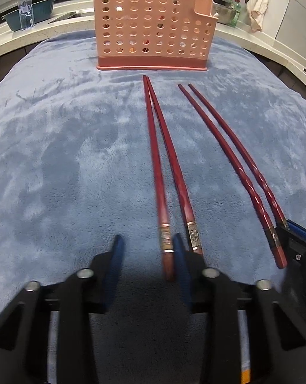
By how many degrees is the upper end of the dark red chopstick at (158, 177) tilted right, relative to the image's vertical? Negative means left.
-7

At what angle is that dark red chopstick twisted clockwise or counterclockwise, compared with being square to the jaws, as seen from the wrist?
6° counterclockwise

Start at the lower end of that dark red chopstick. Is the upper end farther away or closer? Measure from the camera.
farther away

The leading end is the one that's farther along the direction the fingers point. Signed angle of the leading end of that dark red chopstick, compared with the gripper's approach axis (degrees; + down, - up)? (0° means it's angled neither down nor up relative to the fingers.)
-48

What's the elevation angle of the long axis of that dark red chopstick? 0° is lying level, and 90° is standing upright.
0°

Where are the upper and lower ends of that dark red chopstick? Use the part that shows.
(143, 75) and (170, 280)

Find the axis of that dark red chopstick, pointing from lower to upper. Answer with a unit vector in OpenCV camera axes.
(-0.09, -0.89, 0.44)

